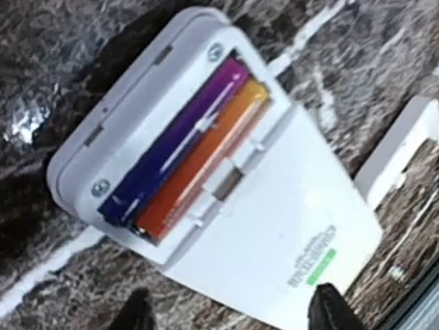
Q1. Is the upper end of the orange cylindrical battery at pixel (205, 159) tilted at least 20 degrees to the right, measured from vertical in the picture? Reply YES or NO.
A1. YES

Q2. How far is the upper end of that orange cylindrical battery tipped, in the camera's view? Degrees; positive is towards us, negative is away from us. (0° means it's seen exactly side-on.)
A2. -7

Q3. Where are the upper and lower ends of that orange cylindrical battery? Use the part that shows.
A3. (264, 86) and (144, 231)

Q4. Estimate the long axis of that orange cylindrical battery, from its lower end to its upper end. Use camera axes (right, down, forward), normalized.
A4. [0.63, -0.77, 0.12]

